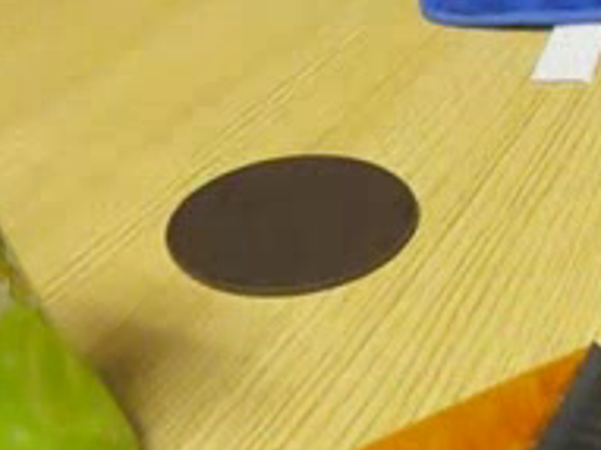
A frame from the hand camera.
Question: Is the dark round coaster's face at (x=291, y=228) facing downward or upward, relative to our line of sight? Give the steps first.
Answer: Normal (right, down, forward): (-0.14, -0.83, -0.54)
Result: up

